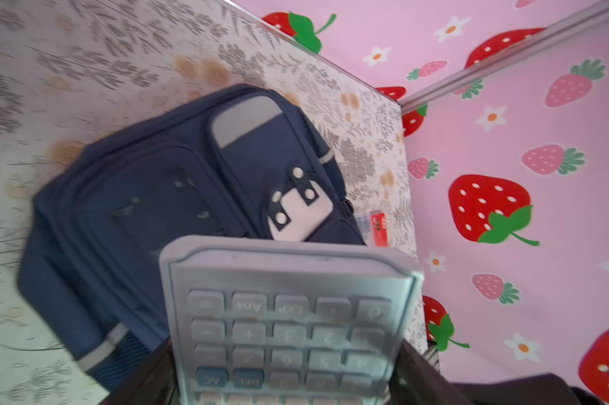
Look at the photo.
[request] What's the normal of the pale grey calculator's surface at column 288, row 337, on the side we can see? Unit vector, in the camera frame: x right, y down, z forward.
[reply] x=0.08, y=0.30, z=-0.95
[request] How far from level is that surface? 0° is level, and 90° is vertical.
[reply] 46°
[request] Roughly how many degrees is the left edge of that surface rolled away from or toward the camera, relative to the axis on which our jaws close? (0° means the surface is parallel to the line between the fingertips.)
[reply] away from the camera by 1°
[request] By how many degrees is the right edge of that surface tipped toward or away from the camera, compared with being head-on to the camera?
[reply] away from the camera by 1°
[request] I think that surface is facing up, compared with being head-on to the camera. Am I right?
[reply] no
